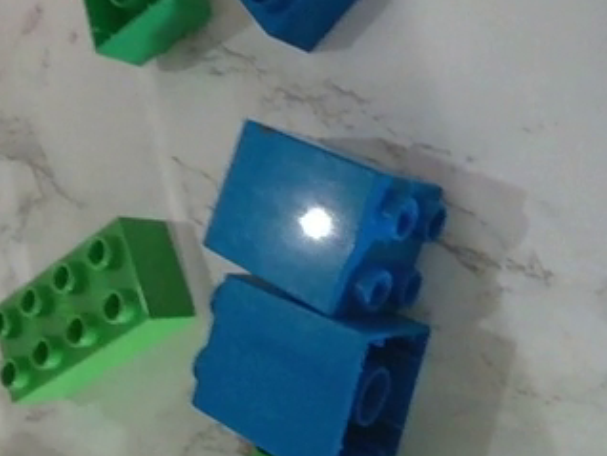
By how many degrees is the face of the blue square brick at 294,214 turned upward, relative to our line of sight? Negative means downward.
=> 5
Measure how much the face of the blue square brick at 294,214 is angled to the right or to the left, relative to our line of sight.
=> To the left by 33°.
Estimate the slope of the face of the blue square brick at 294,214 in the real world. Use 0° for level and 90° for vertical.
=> 0°.
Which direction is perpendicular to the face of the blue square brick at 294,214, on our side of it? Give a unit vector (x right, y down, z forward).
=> [-0.53, -0.05, -0.85]
